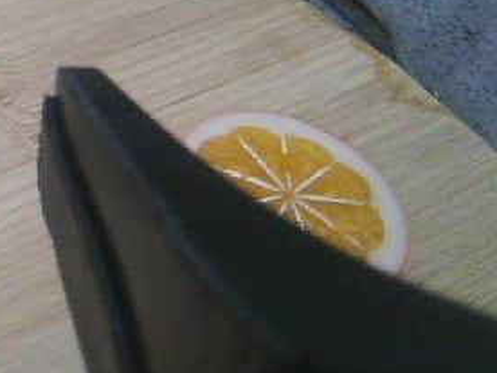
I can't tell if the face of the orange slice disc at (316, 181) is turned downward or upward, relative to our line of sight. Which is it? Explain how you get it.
Normal (right, down, forward): x=0.25, y=-0.59, z=-0.76
Result: up
